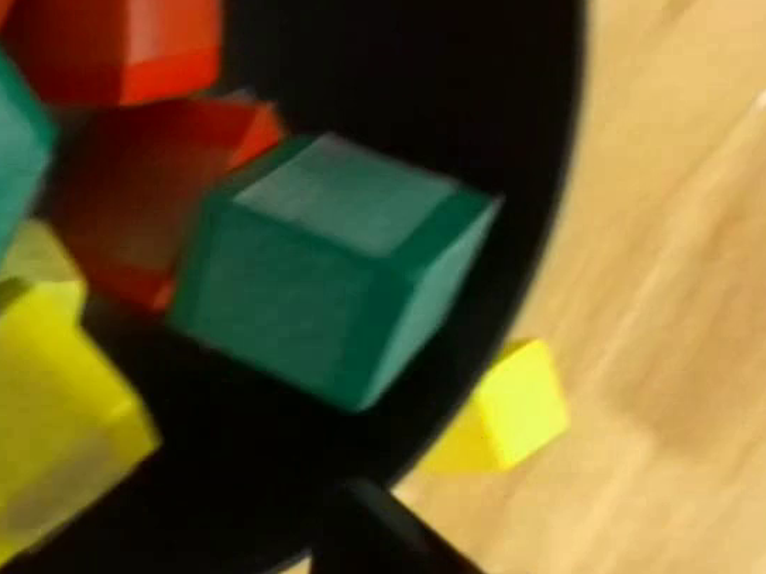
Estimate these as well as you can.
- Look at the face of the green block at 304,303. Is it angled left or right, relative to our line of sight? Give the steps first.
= Normal (right, down, forward): (-0.29, 0.37, -0.88)
Result: left
